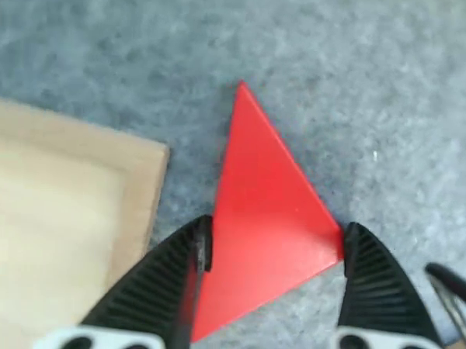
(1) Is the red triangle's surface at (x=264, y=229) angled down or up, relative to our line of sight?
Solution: Down.
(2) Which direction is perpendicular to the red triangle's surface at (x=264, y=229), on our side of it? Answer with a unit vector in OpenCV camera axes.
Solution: (-0.13, 0.27, -0.95)
